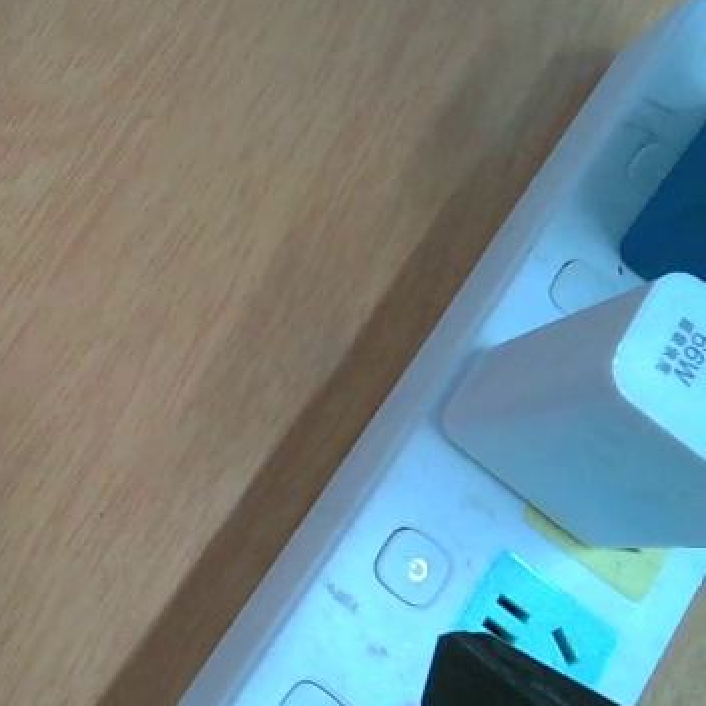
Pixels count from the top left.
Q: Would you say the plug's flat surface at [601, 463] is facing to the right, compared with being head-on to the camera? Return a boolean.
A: False
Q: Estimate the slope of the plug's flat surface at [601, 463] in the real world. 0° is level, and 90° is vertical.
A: 90 degrees
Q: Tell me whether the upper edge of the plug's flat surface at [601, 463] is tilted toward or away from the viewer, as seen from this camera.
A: Toward
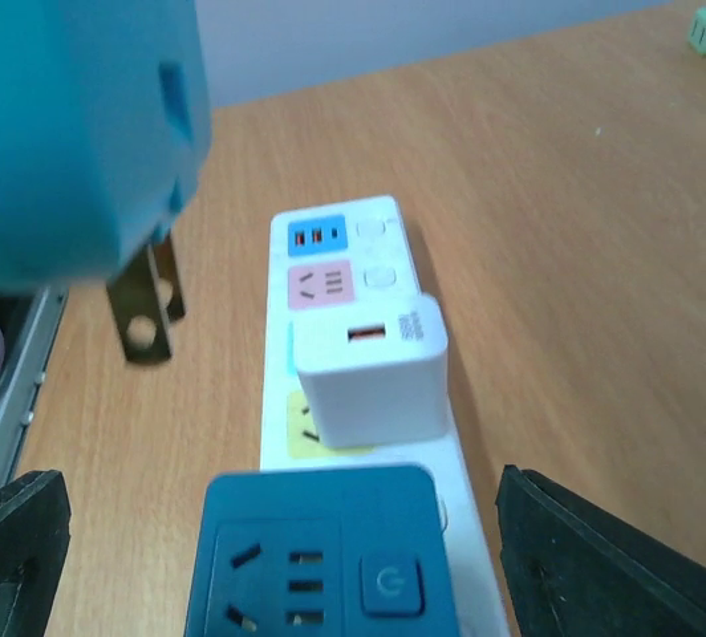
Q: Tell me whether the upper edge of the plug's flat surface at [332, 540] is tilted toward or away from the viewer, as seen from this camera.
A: Away
